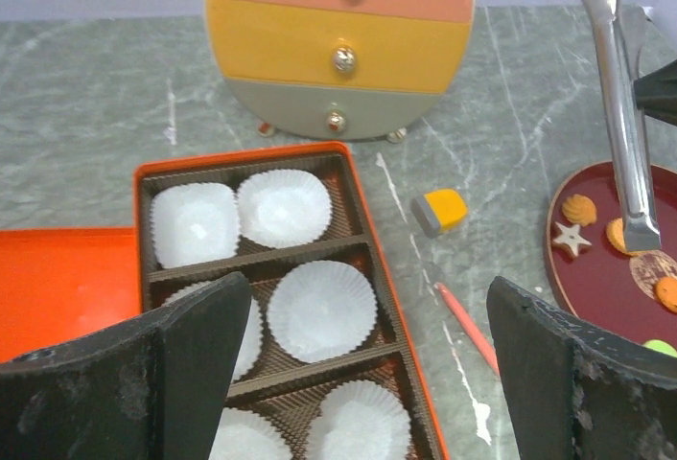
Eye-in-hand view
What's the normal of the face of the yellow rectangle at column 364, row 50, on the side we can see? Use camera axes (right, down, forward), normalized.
x=0.07, y=0.87, z=-0.49
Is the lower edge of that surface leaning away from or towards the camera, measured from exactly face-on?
away from the camera
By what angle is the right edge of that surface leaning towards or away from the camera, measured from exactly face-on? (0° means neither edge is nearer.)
7° away from the camera
